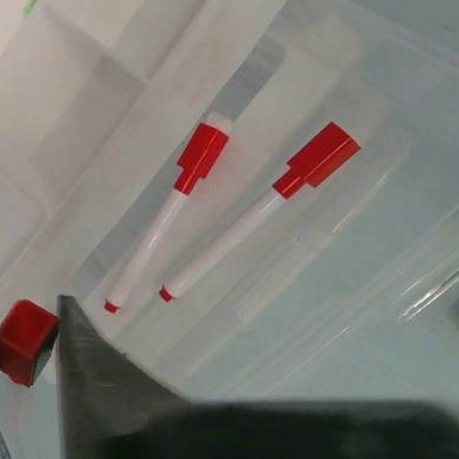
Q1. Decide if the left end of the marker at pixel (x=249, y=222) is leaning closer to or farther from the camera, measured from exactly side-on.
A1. farther

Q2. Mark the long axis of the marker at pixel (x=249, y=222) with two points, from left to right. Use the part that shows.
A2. (x=164, y=300) and (x=345, y=132)

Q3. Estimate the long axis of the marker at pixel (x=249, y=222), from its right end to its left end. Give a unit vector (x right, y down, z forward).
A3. (-0.70, 0.69, 0.19)

